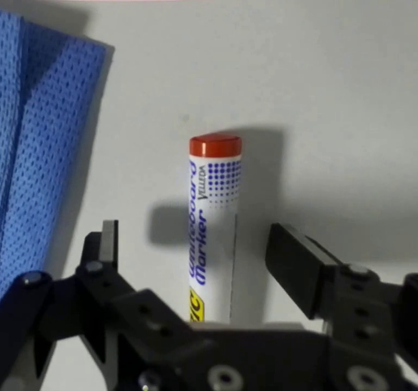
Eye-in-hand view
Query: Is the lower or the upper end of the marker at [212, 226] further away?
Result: lower
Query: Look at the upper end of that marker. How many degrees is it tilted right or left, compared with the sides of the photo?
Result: 4 degrees right
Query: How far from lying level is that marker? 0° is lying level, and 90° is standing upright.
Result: 0 degrees
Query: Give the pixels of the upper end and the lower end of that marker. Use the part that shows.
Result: [218, 133] and [206, 322]
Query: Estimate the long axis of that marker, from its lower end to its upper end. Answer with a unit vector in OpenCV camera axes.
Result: x=0.05, y=-0.96, z=-0.29
